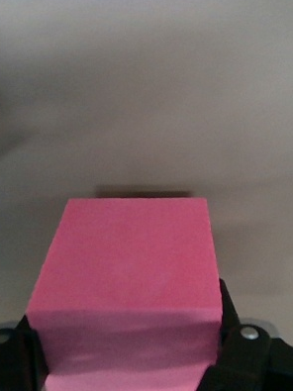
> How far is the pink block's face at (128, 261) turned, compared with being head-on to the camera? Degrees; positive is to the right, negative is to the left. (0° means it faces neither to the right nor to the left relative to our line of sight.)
-8
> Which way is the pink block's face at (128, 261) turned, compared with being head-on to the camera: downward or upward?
Up.
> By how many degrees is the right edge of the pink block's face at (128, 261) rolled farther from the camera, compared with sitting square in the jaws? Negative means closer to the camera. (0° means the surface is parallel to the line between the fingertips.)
-2
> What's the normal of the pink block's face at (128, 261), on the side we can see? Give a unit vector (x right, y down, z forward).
[-0.06, -0.82, -0.56]
